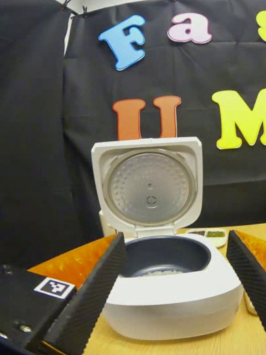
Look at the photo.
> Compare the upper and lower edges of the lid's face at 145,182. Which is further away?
the lower edge
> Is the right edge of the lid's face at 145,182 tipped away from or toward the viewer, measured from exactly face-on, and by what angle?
1 deg toward the viewer
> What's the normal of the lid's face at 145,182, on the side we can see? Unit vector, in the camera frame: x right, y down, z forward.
[-0.07, 0.33, -0.94]
